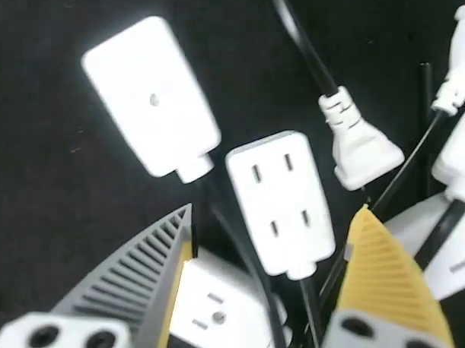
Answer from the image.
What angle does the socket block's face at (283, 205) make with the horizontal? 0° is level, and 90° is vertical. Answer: 3 degrees.
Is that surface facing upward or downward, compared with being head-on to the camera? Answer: Down.
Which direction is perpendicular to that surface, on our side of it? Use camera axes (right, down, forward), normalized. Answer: (0.03, 0.23, -0.97)
